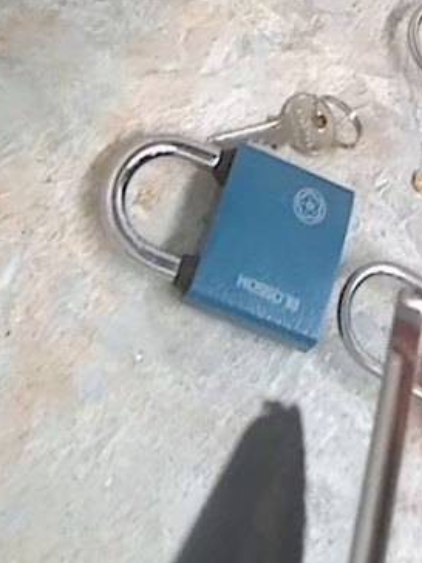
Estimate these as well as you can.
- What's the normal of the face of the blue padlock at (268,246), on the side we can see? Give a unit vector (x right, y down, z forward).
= (0.25, -0.22, -0.94)
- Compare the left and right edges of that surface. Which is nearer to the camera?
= Left.
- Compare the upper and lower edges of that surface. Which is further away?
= Upper.
